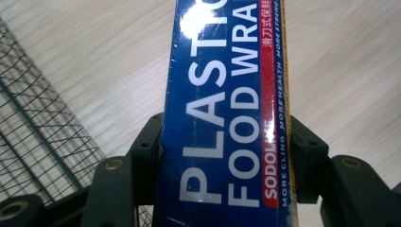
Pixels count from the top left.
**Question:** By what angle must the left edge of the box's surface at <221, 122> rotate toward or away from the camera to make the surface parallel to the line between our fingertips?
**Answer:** Turn it 10 degrees toward the camera.

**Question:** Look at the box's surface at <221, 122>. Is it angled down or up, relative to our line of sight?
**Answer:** Up.

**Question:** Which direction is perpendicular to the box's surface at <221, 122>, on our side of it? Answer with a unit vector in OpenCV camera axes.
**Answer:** x=-0.17, y=-0.27, z=-0.95

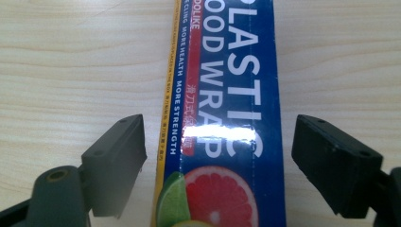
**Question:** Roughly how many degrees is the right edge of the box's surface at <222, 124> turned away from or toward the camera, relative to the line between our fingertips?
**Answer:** 2 degrees toward.

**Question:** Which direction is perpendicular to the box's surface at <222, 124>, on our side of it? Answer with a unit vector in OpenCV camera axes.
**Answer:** x=-0.03, y=-0.32, z=-0.95

